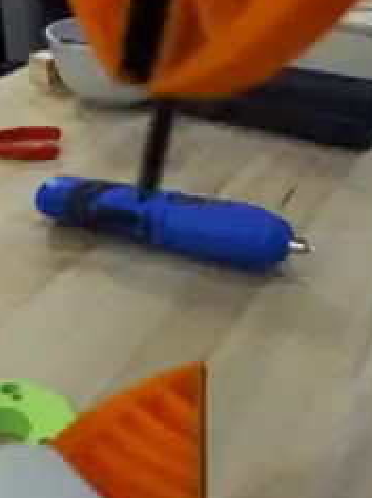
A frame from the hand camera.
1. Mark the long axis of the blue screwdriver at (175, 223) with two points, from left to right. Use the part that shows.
(36, 193) and (311, 253)
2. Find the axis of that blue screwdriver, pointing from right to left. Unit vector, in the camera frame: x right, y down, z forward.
x=-0.92, y=-0.20, z=0.35
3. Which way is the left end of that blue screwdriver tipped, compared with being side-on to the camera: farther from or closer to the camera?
Farther
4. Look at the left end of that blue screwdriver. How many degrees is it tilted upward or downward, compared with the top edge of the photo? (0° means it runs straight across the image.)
12° up
